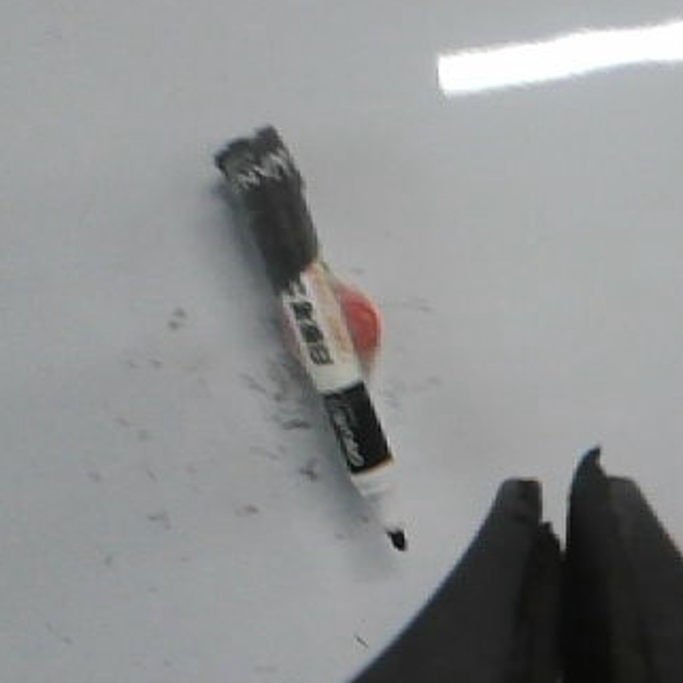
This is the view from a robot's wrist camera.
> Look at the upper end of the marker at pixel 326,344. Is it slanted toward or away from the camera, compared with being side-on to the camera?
toward
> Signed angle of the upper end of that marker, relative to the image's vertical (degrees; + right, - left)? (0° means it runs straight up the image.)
-20
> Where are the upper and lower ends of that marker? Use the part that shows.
248,133 and 401,550
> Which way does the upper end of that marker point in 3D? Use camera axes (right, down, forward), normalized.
[-0.33, -0.93, -0.19]
